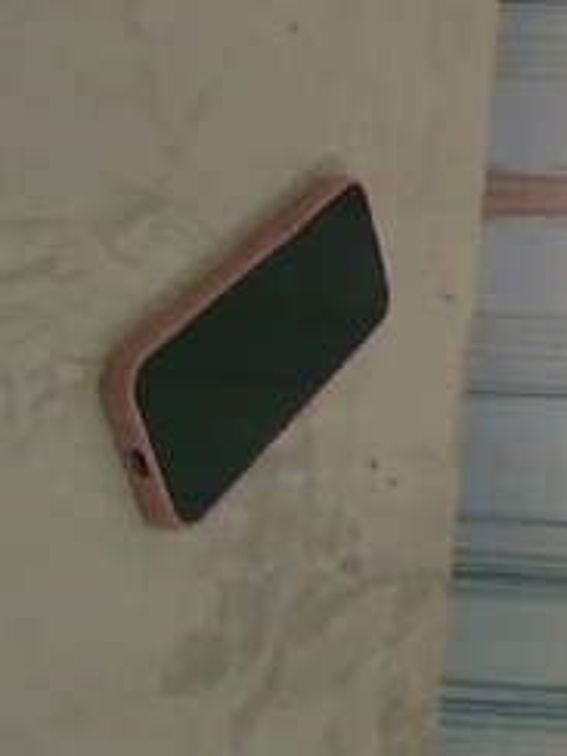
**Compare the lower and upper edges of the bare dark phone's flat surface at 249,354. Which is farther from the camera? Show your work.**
Normal (right, down, forward): [0.84, 0.10, -0.53]
Result: The lower edge

